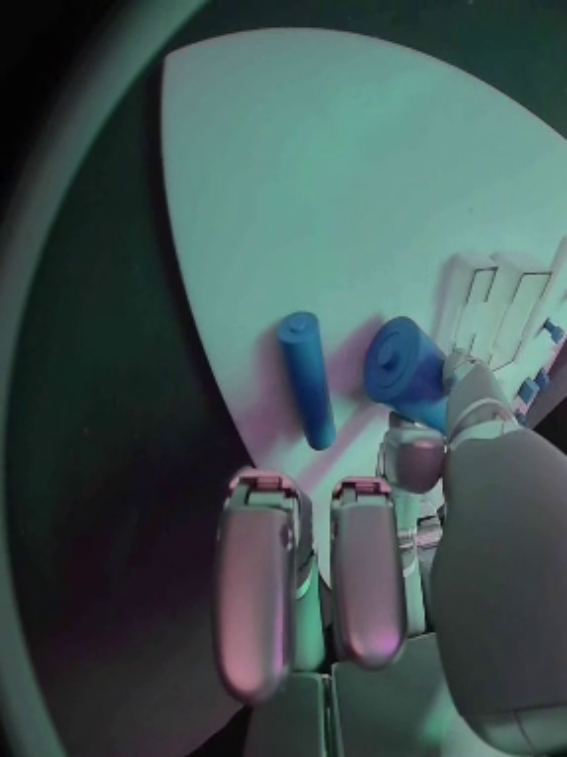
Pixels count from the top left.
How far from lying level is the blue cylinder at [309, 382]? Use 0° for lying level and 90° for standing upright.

1°.

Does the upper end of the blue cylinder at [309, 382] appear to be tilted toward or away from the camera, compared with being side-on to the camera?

Toward.

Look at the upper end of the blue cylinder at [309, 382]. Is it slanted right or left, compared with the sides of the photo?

Left.

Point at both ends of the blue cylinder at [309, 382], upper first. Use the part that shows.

[295, 312] and [325, 449]

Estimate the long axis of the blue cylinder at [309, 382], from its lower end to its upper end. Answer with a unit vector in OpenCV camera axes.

(-0.27, -0.73, -0.63)

